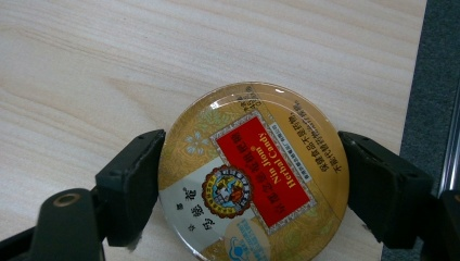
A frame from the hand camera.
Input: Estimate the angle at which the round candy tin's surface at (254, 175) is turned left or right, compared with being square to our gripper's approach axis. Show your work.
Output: Normal (right, down, forward): (0.05, -0.18, -0.98)
Fingers: (-0.01, -0.31, 0.95)
Result: 3° right
